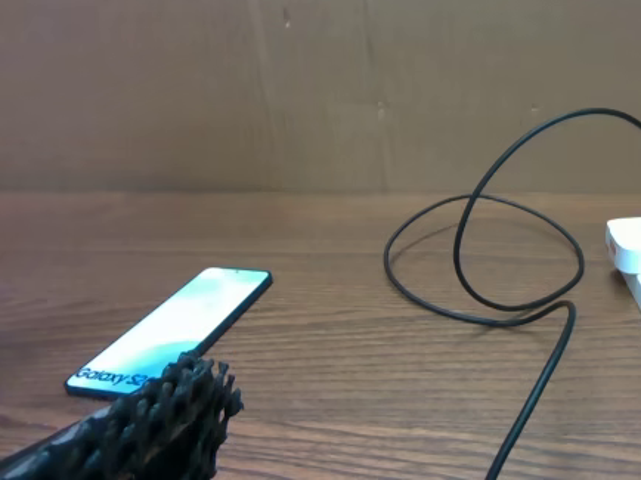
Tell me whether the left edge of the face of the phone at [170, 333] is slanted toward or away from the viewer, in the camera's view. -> away from the viewer
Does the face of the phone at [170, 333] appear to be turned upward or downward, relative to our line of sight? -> upward
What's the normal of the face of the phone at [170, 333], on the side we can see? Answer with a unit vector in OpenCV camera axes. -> [-0.19, -0.87, -0.45]
